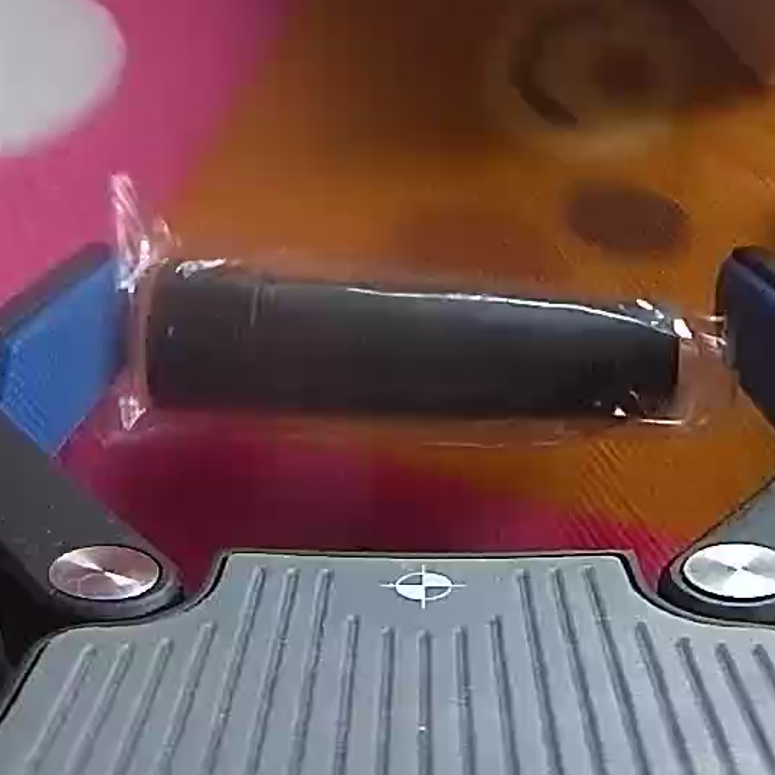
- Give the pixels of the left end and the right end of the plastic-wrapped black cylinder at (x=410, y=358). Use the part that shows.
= (x=141, y=342) and (x=680, y=359)
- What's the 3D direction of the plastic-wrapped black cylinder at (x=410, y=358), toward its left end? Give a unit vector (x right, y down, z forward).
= (-1.00, -0.03, -0.03)
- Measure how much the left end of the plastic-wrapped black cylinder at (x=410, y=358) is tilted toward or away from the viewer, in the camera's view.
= Toward by 3 degrees
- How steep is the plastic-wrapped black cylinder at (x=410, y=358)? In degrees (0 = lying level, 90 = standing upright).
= 1 degree
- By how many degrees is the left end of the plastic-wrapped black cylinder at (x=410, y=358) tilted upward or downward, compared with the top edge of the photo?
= Up by 2 degrees
